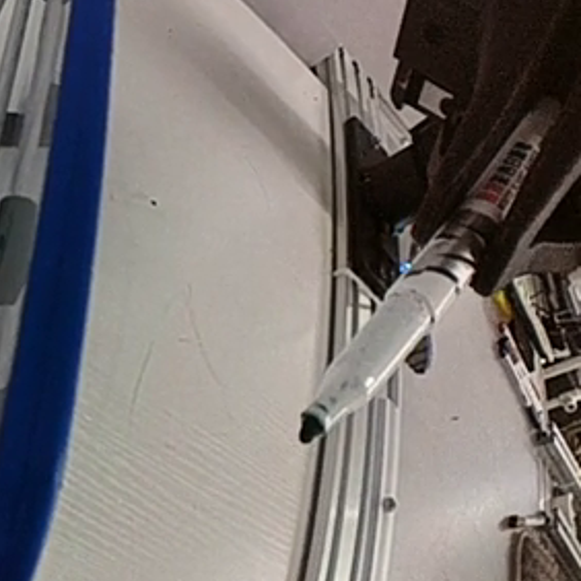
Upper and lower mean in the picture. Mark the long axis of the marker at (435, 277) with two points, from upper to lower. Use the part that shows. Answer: (548, 96) and (303, 441)
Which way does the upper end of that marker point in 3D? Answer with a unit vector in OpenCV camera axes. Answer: [0.57, -0.56, 0.60]
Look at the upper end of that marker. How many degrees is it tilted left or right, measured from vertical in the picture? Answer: 36° right.
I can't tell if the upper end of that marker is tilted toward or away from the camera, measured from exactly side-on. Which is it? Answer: Away.
